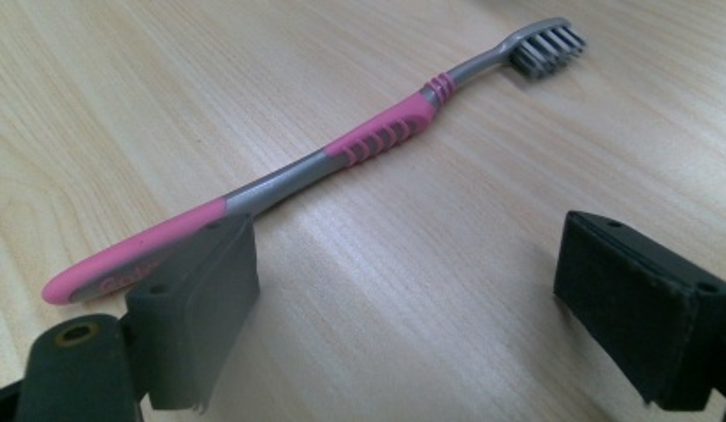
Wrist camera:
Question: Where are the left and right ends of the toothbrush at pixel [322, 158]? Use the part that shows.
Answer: [50, 307] and [576, 20]

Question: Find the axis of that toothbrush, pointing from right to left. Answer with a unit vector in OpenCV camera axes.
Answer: (-0.83, 0.50, -0.24)

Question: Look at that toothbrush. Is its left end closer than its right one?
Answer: Yes

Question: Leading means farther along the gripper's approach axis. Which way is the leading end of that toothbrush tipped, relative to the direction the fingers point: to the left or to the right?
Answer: Right

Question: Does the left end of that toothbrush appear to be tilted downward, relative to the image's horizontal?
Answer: Yes

